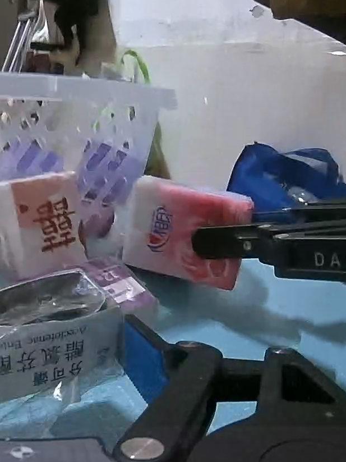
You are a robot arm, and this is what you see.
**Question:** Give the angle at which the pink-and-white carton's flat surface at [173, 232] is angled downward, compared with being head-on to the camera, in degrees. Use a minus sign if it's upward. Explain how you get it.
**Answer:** Normal (right, down, forward): x=-0.21, y=0.23, z=-0.95
Result: 14

